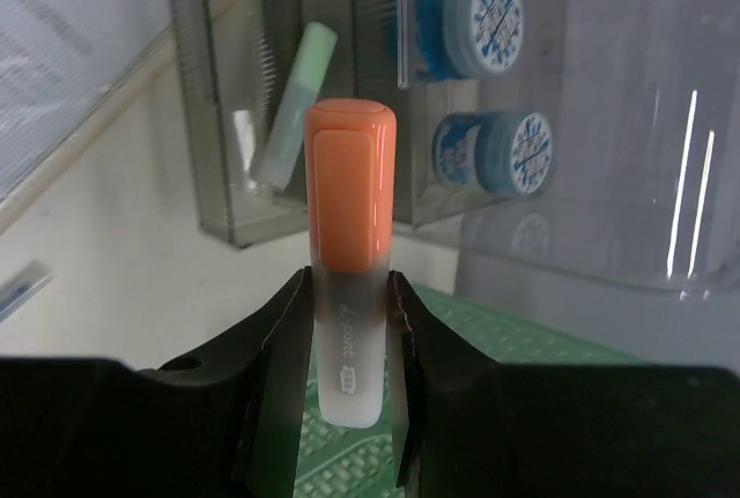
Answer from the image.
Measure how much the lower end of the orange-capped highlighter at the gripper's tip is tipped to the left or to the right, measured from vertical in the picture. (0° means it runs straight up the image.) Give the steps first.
Ends: lower 350,427; upper 352,99
Result: 0°
